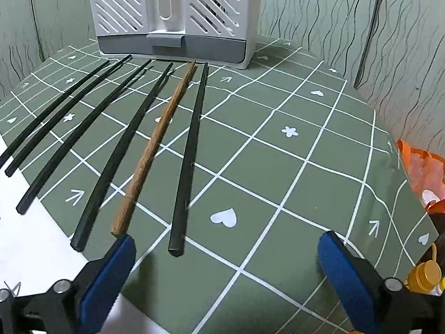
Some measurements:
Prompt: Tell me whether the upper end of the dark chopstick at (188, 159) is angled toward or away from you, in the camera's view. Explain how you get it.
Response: Ends: upper (206, 63); lower (175, 256)
Axis, lower to upper (right, down, forward): x=0.02, y=-0.73, z=0.68
Result: Away from me

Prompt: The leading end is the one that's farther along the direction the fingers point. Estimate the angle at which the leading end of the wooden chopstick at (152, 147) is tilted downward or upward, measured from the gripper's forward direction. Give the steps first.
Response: Ends: upper (196, 61); lower (115, 236)
Axis, lower to upper (right, down, forward): x=0.12, y=-0.73, z=0.67
Fingers: x=0.01, y=-0.24, z=0.97
Result: Upward by 34°

